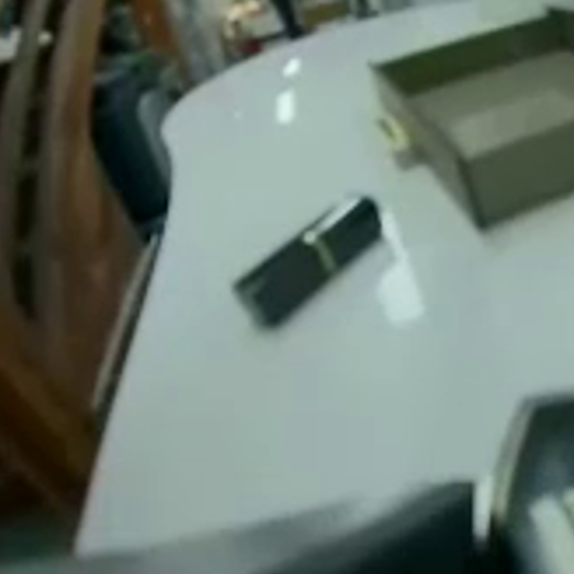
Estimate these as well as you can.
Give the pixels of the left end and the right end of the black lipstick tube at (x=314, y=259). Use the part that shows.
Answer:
(x=247, y=312) and (x=380, y=209)
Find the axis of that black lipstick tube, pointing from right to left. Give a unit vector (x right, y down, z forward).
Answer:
(-0.75, 0.60, -0.29)
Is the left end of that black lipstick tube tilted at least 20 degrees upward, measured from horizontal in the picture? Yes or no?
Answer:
no
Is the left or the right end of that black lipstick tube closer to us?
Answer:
left
